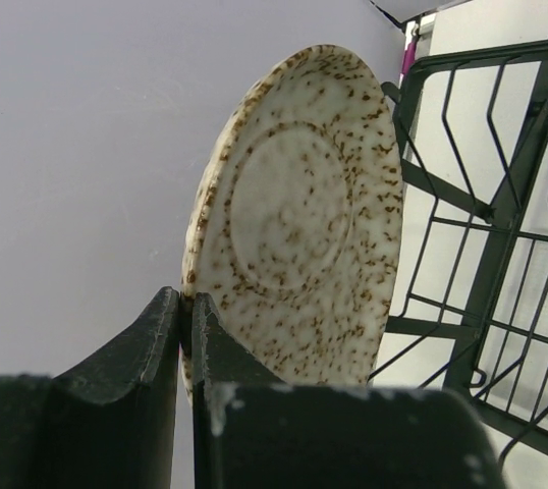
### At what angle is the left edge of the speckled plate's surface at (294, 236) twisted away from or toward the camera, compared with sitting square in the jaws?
toward the camera by 32 degrees

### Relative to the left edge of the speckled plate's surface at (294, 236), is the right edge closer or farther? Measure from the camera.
farther

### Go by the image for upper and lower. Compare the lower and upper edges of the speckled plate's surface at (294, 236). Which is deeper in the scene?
the lower edge

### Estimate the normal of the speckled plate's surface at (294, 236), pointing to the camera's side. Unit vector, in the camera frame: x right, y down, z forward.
[0.65, 0.20, -0.73]

